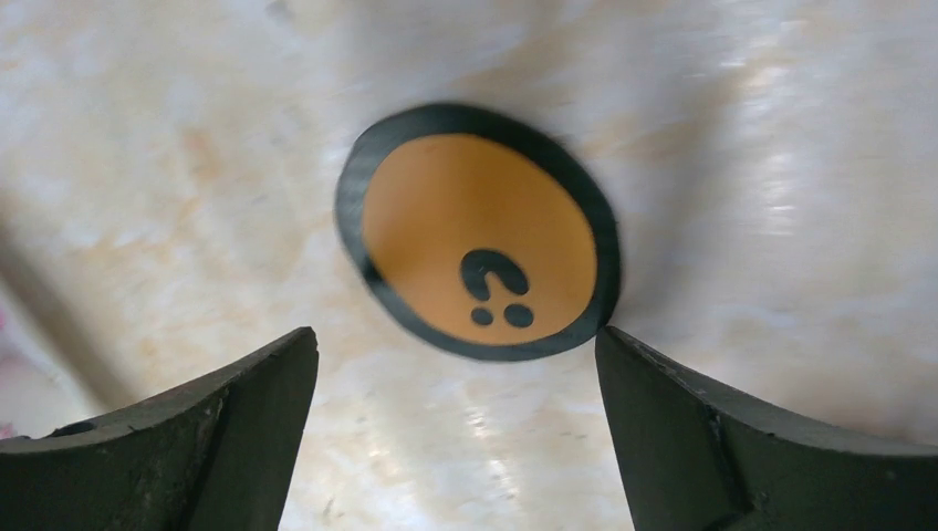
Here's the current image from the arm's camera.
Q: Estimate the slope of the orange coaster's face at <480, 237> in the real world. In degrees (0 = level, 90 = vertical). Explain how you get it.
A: Normal (right, down, forward): [-0.25, 0.47, -0.84]
Up: [-0.25, 0.48, -0.84]
Result: 0 deg.
